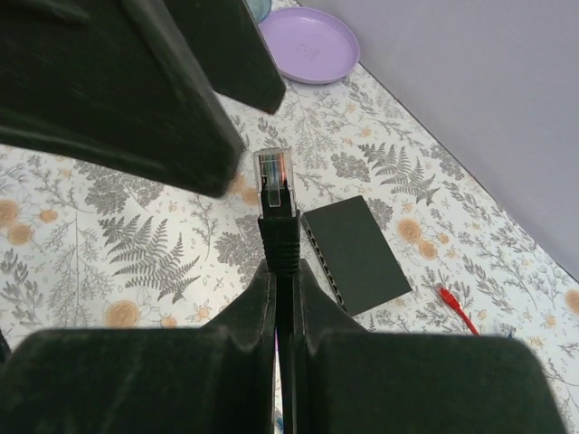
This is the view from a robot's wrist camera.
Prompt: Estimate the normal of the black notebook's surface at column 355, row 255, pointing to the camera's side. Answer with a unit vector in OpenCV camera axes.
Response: [0.16, -0.42, -0.89]

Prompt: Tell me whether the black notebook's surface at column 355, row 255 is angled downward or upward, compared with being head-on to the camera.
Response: up

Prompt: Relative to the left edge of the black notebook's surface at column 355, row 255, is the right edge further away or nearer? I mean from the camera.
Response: further away

